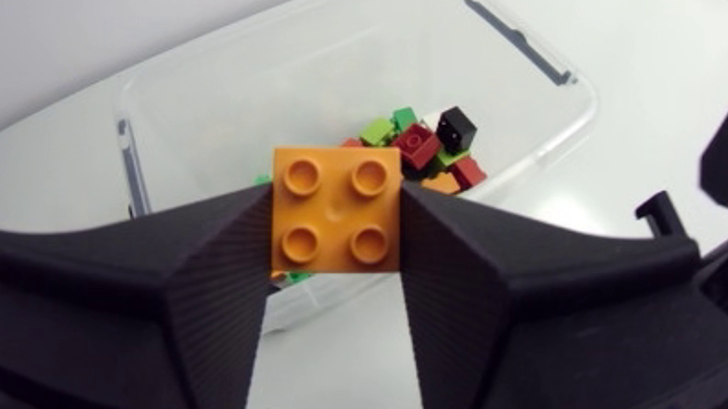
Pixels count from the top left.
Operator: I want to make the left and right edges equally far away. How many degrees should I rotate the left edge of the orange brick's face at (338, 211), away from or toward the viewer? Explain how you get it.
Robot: Normal (right, down, forward): [0.07, 0.02, -1.00]
Result: Turn it away from the viewer by 1 degree
